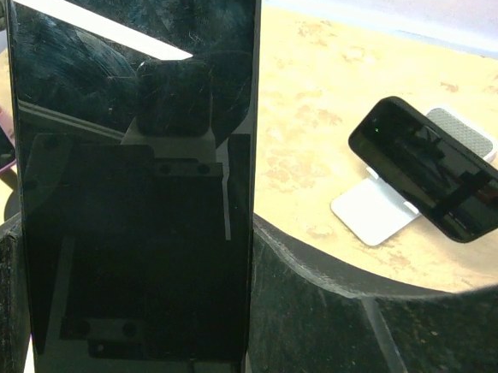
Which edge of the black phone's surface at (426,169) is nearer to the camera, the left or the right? Right
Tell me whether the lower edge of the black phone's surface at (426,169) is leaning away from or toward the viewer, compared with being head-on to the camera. Away
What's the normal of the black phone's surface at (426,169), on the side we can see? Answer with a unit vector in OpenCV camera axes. (-0.69, 0.32, -0.65)
